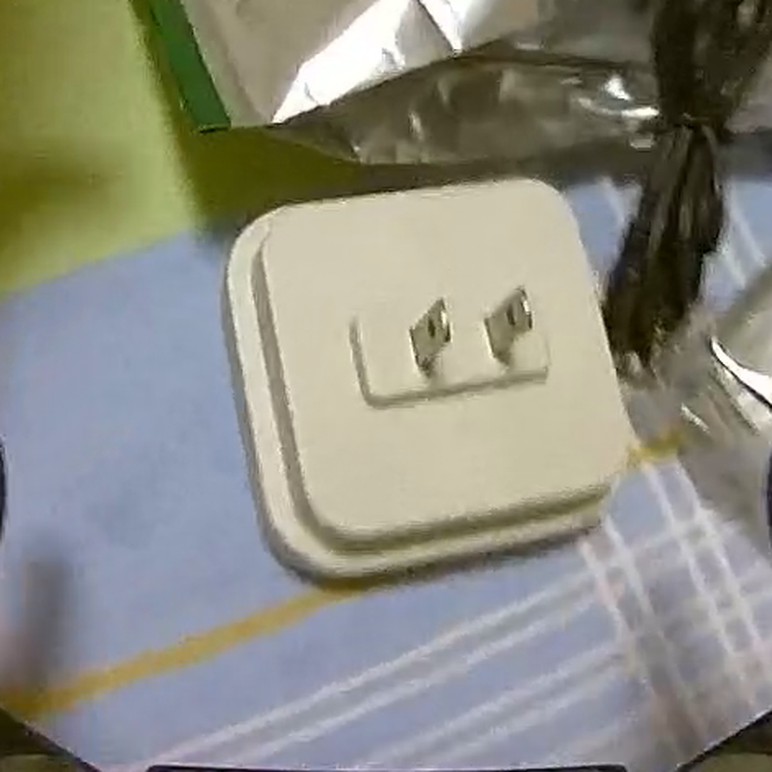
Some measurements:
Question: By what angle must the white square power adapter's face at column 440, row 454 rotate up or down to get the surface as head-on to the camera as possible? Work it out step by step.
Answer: Normal (right, down, forward): x=0.17, y=-0.21, z=-0.96
Result: Turn it down by 9 degrees

